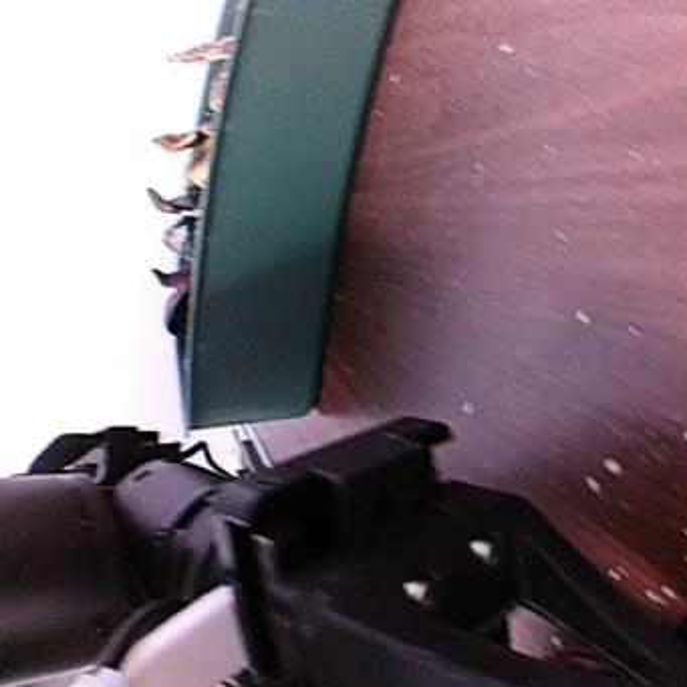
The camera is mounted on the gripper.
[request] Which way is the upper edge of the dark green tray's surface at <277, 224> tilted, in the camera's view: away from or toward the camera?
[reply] Toward
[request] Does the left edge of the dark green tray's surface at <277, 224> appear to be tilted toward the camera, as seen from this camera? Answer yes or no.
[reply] Yes
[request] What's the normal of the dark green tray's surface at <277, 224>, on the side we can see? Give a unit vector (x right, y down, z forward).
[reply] [0.35, 0.34, -0.87]
